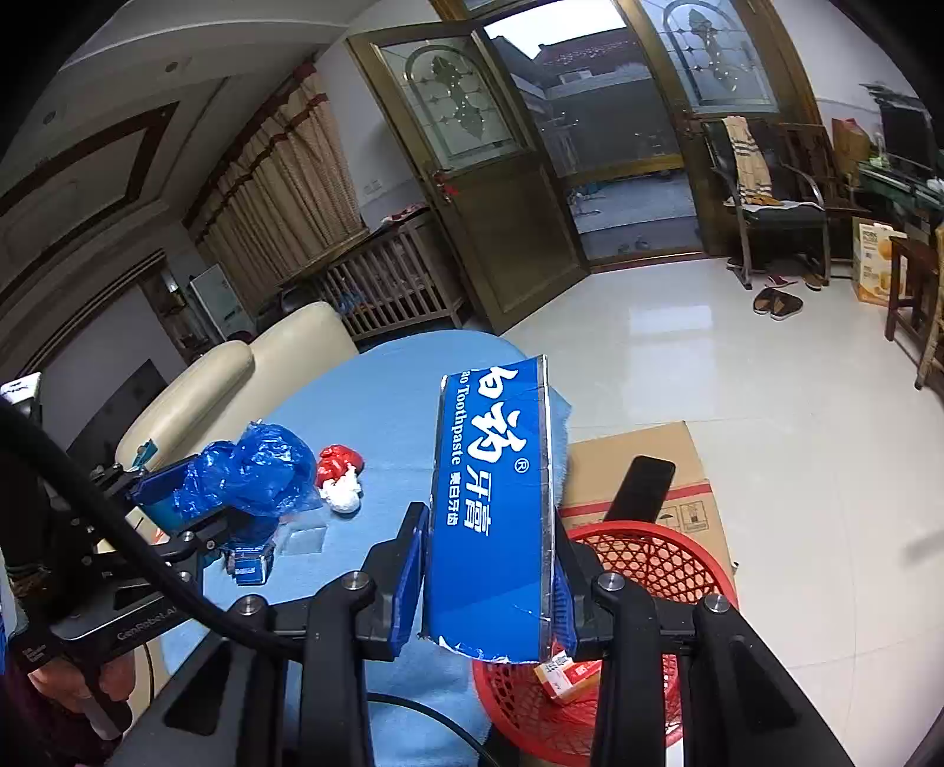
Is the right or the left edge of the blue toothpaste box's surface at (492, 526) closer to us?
The right edge

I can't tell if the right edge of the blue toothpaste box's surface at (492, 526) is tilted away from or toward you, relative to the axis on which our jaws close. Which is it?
Toward me

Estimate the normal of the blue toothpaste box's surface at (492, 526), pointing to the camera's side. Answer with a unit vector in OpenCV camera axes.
(-0.30, -0.47, -0.83)

